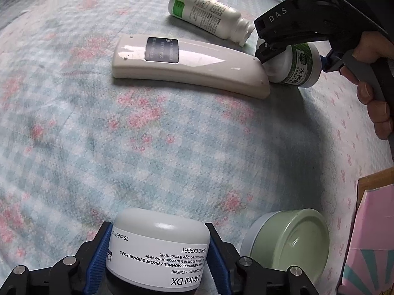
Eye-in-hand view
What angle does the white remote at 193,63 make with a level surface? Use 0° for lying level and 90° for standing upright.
2°
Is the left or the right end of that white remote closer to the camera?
left
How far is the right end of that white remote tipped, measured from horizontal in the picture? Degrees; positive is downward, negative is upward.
10
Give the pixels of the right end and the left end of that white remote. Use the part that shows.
271,84 and 112,57
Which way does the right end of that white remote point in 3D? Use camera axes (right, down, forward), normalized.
(0.96, 0.10, 0.26)
